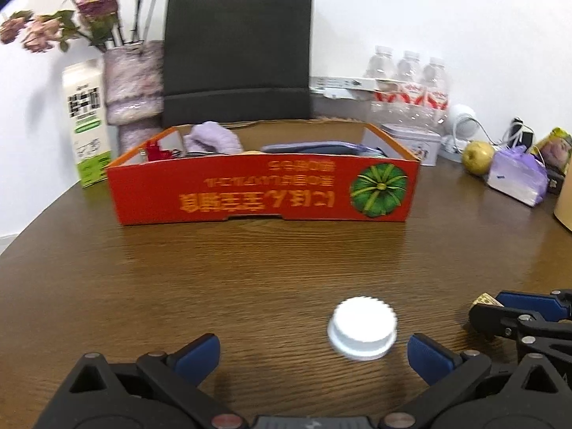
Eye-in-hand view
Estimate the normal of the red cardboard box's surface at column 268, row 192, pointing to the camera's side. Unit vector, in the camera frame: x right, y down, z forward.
(-0.01, 0.48, -0.87)
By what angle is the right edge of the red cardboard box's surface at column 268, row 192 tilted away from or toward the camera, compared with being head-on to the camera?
4 degrees toward
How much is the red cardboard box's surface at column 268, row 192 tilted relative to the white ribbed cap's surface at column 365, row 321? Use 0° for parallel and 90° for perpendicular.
88 degrees
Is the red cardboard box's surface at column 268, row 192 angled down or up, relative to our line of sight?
down
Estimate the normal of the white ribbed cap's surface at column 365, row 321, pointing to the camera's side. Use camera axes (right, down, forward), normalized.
(-0.02, -0.89, -0.46)
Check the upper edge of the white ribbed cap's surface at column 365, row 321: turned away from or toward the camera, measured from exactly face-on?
away
